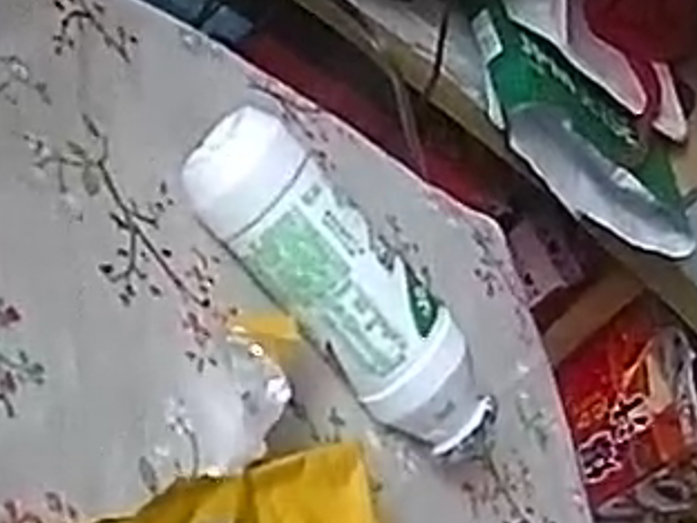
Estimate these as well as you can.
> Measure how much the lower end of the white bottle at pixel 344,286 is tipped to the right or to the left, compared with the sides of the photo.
39° right.
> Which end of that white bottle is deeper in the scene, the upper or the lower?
Lower.
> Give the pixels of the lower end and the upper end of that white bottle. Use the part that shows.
469,448 and 210,131
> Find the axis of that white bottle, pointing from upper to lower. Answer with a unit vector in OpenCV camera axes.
(0.64, 0.72, 0.27)
